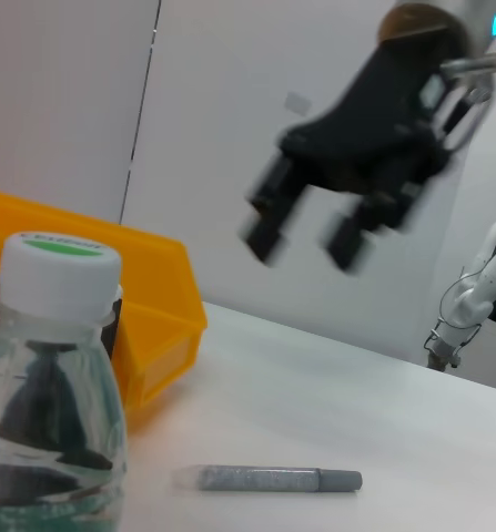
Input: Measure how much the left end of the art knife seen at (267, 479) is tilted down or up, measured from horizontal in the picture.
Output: 1° up.
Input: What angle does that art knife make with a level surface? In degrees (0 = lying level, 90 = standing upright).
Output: 1°.
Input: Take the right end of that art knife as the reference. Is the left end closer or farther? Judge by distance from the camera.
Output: Closer.
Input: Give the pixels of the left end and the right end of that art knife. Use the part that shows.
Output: (173, 478) and (362, 482)
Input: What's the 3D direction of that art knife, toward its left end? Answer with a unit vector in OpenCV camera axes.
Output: x=-0.93, y=-0.12, z=-0.33
